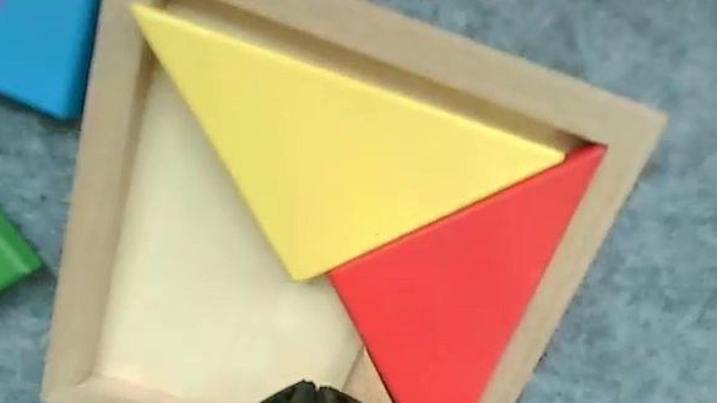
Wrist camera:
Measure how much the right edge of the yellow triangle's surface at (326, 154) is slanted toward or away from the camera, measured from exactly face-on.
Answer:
Toward the camera by 3°.
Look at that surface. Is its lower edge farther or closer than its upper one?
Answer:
Farther.
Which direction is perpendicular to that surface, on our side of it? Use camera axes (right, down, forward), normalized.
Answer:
(0.01, 0.24, -0.97)
